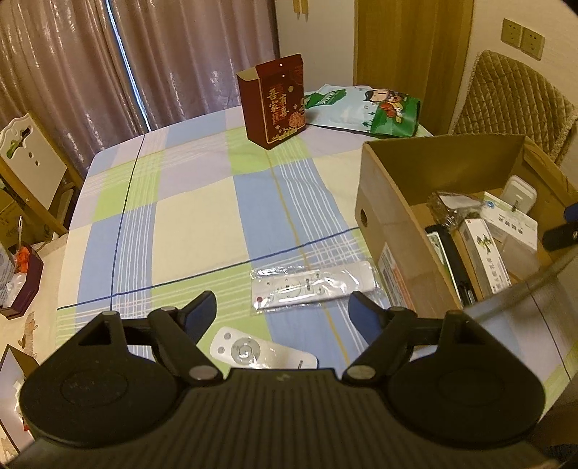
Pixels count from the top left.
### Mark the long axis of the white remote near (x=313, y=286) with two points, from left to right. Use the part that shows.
(x=251, y=297) and (x=374, y=272)

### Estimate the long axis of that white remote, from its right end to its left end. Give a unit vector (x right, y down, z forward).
(-0.98, 0.20, 0.06)

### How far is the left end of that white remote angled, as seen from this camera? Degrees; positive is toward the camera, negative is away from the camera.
0

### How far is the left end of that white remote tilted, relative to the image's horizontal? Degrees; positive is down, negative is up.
11

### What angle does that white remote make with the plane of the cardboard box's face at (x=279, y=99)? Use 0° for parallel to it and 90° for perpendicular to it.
35 degrees

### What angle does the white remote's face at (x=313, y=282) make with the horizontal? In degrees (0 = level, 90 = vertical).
7 degrees

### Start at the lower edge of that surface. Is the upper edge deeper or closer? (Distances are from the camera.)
deeper

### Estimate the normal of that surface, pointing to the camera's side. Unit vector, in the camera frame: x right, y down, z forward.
(-0.16, -0.53, -0.83)

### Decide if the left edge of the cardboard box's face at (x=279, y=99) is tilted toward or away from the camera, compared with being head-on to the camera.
toward

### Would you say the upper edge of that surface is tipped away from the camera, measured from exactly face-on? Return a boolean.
false

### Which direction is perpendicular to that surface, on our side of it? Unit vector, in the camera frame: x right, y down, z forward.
(0.67, 0.55, -0.50)

